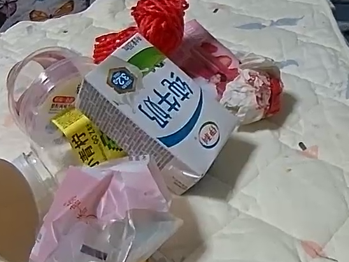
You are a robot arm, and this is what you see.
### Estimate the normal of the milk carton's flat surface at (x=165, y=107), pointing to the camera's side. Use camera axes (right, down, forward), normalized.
x=0.37, y=-0.43, z=-0.82

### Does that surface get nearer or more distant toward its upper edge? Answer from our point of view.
More distant.

